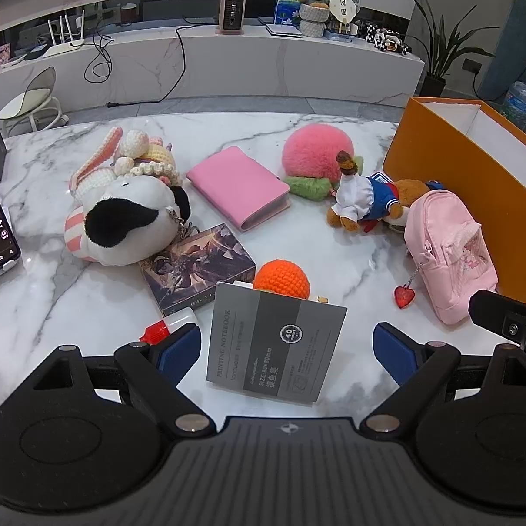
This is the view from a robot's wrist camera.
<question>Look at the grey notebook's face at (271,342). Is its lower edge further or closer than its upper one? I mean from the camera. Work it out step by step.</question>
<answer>Normal (right, down, forward): x=-0.11, y=0.30, z=-0.95
Result: further</answer>
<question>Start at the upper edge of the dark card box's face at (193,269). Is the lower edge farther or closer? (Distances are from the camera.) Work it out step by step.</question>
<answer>Normal (right, down, forward): x=0.09, y=-0.59, z=-0.80
Result: closer</answer>
